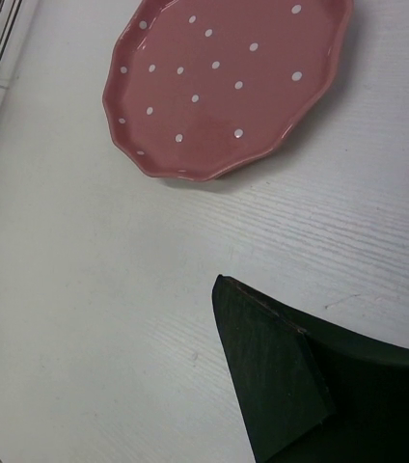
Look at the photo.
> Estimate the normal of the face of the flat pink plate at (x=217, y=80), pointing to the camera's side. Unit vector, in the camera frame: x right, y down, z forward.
[-0.43, -0.14, -0.89]
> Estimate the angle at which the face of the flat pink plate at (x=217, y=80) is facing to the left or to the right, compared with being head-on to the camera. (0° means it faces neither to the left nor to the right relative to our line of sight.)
28° left.
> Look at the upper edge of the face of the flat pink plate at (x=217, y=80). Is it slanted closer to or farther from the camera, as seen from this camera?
Farther.
